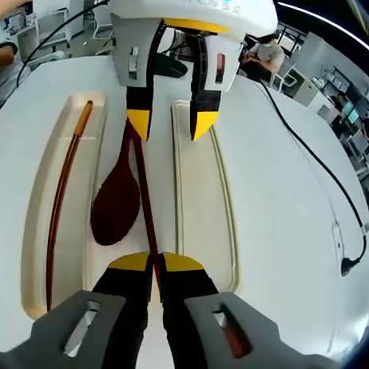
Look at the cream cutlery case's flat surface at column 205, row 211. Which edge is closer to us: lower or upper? The lower edge.
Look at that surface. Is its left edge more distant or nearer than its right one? Nearer.
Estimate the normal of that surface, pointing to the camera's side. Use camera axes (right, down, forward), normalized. x=0.29, y=-0.48, z=-0.83
